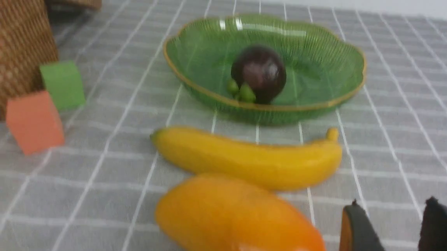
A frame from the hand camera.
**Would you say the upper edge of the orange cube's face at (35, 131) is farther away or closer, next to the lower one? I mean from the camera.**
closer

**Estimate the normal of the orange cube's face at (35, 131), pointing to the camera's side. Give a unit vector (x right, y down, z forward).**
(0.54, 0.54, -0.65)

